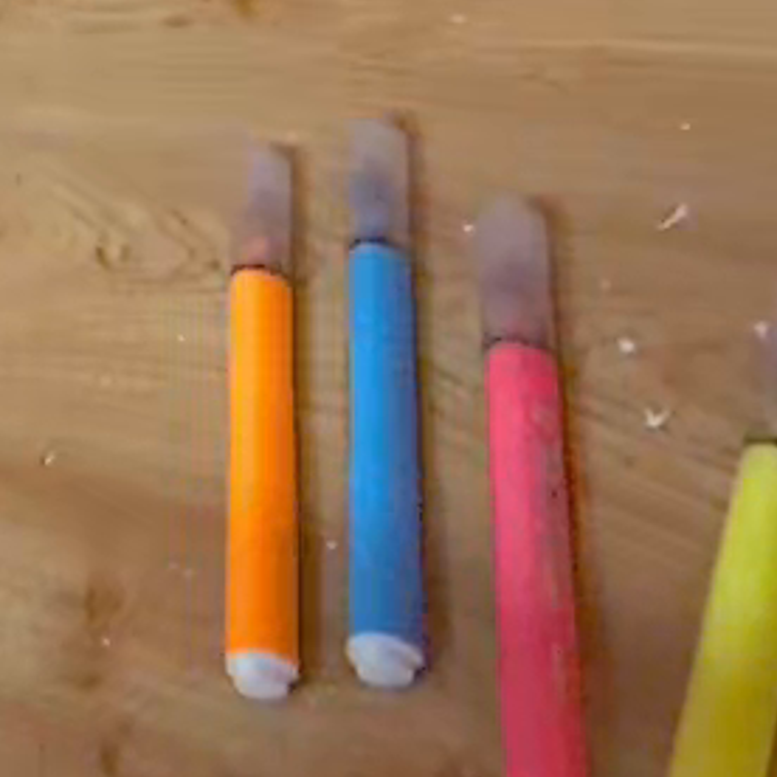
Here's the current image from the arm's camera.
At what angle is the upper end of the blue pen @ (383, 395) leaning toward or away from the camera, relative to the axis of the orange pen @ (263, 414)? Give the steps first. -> Ends: upper (377, 119); lower (389, 687)
Axis, lower to upper (right, down, forward): (0.01, -0.85, 0.52)
Other ends: upper (267, 145); lower (259, 697)
Other axis, lower to upper: (0.00, -0.84, 0.54)
Result: Toward the camera by 1 deg
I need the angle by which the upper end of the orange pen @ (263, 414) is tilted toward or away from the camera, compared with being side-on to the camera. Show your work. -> Ends: upper (267, 145); lower (259, 697)
Axis, lower to upper (right, down, forward): (0.00, -0.84, 0.54)
Result: Away from the camera by 32 deg
